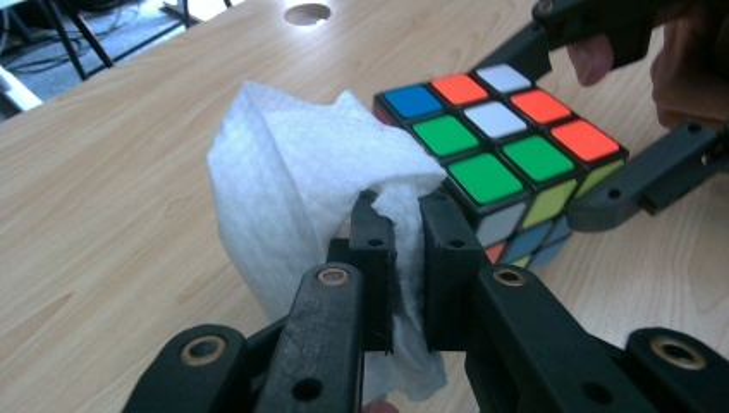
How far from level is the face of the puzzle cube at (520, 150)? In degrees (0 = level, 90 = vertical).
1 deg
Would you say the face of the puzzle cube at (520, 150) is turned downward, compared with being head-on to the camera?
No
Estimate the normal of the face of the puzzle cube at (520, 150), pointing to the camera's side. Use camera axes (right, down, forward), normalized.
(-0.02, -0.62, -0.79)
